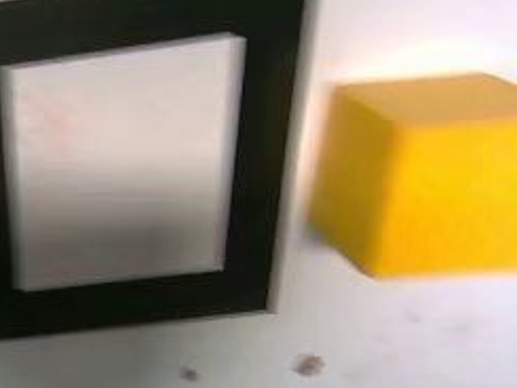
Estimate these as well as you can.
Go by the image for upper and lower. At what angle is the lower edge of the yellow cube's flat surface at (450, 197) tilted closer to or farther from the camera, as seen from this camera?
Farther from the camera by 22 degrees.
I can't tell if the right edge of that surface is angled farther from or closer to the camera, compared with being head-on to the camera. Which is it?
Farther from the camera.
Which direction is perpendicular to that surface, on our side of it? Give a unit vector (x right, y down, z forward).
[0.21, 0.34, -0.92]
